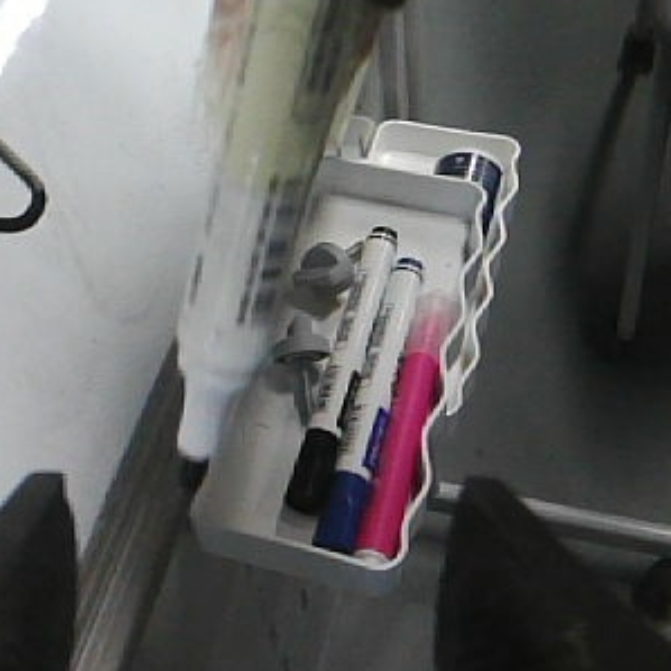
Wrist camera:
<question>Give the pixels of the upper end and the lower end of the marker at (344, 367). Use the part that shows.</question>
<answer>(386, 227) and (301, 511)</answer>
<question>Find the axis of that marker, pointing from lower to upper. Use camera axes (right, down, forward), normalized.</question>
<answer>x=0.25, y=-0.78, z=0.57</answer>
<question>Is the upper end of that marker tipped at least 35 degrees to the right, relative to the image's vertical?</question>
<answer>nope</answer>
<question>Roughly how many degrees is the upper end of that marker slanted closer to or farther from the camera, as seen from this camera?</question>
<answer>34 degrees farther</answer>
